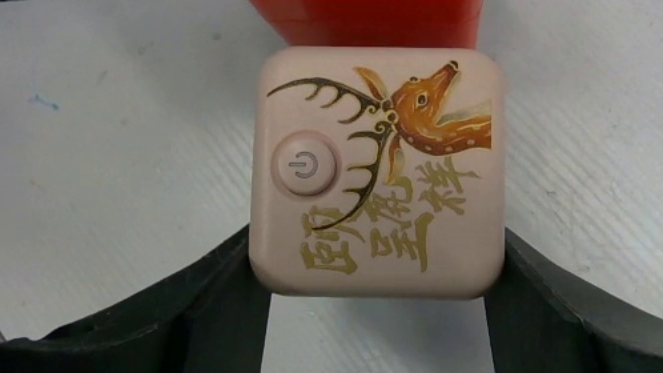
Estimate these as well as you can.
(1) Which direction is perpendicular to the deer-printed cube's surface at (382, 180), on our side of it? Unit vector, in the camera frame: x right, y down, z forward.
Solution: x=-0.12, y=-0.09, z=-0.99
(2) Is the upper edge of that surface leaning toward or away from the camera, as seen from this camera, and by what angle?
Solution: away from the camera by 6 degrees
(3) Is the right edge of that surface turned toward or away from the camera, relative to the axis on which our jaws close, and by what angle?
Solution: toward the camera by 1 degree
